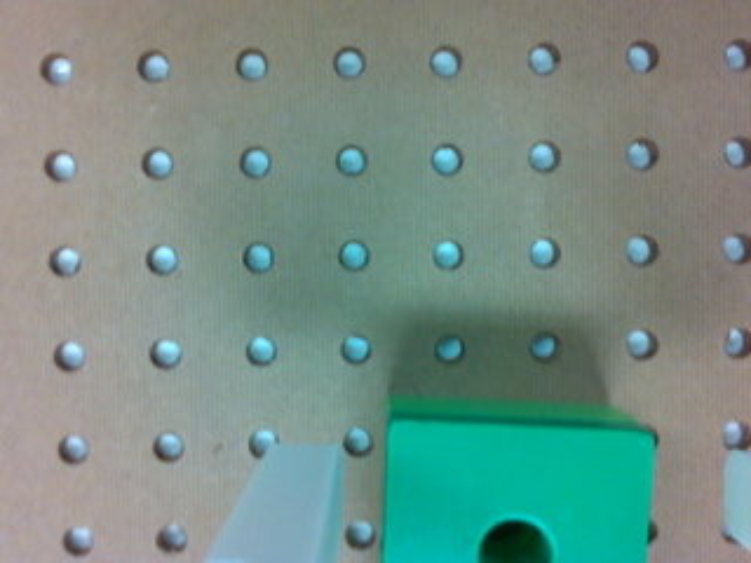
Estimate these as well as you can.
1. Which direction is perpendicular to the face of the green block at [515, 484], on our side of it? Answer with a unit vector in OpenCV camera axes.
x=0.01, y=0.06, z=-1.00
